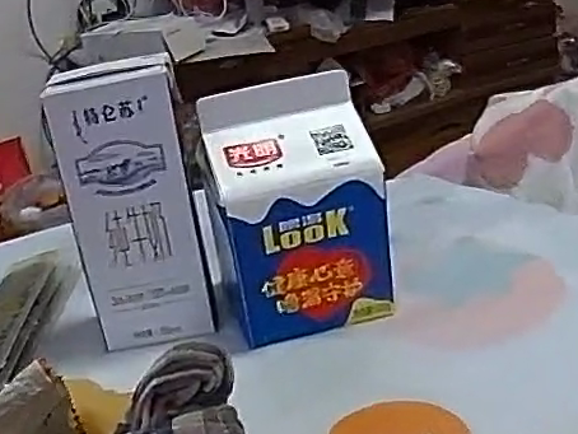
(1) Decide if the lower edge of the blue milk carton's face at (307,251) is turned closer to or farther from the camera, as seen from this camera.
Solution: Farther
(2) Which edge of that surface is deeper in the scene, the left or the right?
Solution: The right edge
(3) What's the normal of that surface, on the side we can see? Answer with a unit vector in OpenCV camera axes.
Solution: [0.28, 0.36, -0.89]
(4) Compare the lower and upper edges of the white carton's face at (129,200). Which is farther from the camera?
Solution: The lower edge
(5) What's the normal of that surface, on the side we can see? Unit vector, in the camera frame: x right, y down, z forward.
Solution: [0.13, 0.39, -0.91]
